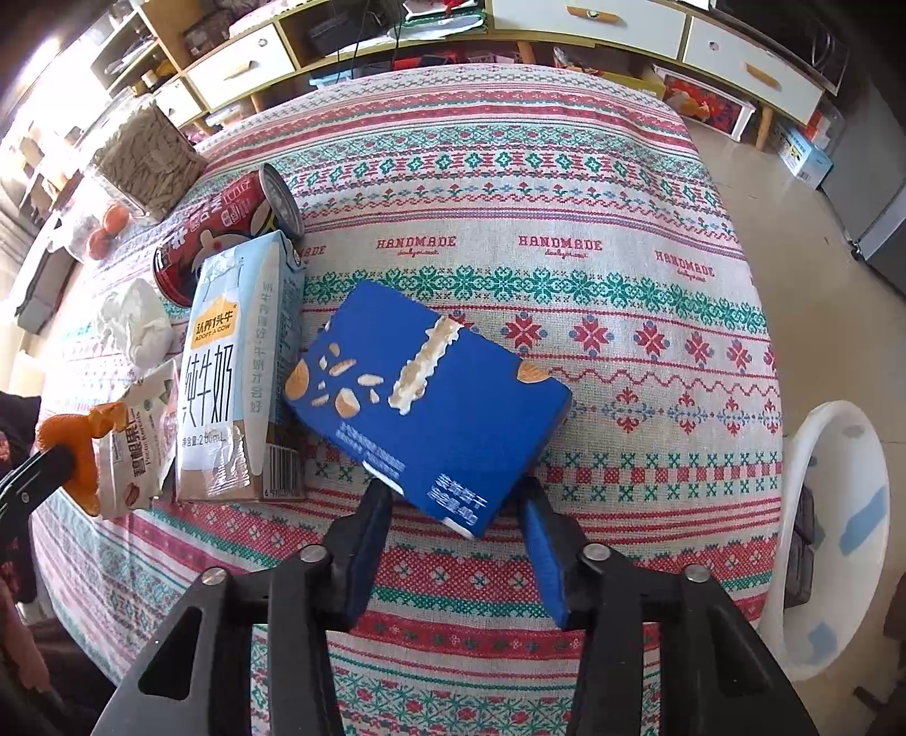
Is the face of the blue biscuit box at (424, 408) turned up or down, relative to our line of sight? Up
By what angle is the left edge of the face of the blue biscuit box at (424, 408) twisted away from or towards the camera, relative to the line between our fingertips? 7 degrees away
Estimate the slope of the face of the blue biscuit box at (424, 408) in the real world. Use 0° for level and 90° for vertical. 1 degree
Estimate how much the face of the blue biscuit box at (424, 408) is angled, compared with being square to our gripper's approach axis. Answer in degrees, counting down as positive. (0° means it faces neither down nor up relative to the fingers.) -30
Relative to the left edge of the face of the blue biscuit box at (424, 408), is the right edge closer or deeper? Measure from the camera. Closer
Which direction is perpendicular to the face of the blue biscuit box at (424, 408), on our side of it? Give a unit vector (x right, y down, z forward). x=-0.13, y=-0.35, z=-0.93
